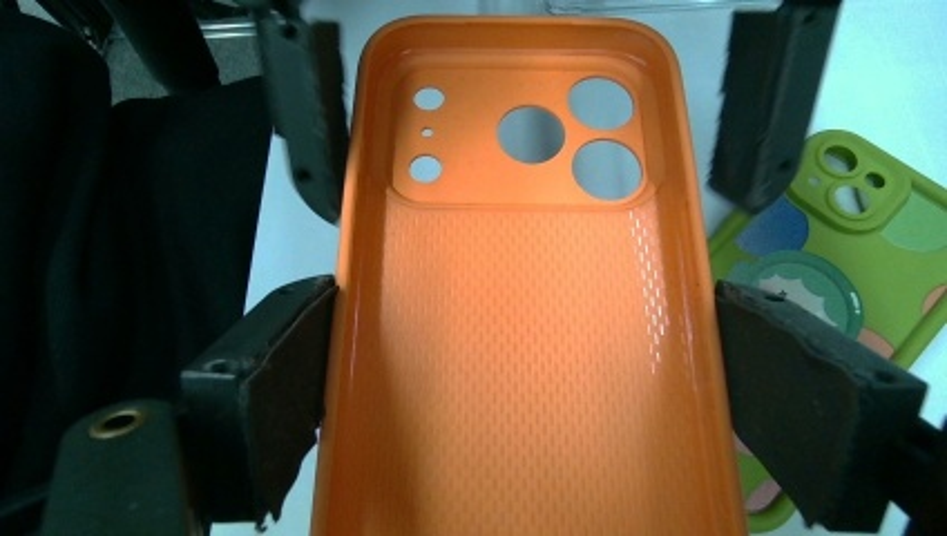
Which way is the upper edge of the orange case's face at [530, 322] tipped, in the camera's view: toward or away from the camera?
away from the camera

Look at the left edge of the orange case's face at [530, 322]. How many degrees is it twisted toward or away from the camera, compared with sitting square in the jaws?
away from the camera by 1 degree

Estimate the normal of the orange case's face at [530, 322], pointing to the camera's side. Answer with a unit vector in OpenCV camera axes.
(-0.01, -0.35, -0.94)

